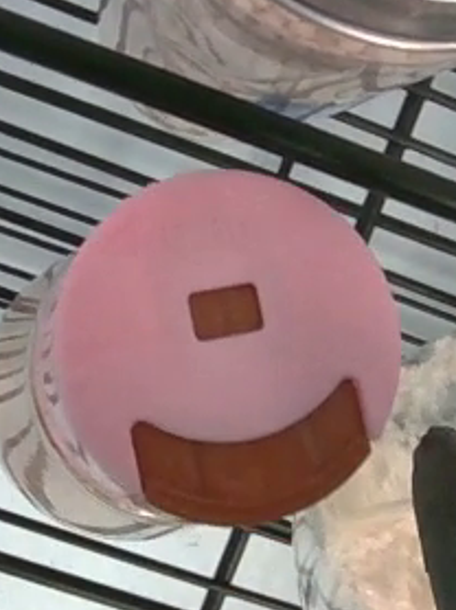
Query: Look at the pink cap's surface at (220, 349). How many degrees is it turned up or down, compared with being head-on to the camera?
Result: 4 degrees up.
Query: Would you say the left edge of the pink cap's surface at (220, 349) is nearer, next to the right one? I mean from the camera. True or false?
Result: True.
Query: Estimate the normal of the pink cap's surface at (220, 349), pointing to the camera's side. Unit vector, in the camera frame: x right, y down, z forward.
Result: [0.15, -0.11, -0.98]
